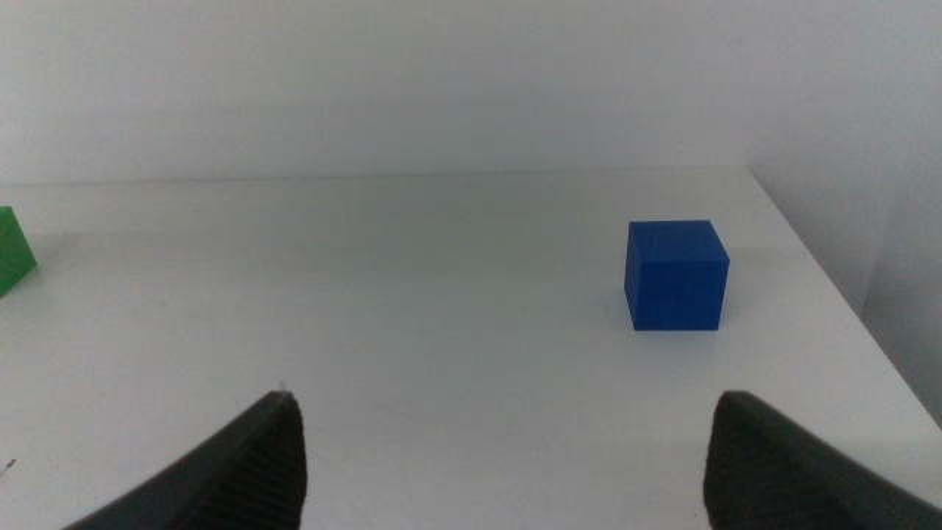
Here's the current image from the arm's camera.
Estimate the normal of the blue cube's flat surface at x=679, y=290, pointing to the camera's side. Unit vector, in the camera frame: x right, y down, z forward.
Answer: (-0.06, 0.58, -0.81)
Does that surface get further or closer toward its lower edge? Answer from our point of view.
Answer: Further
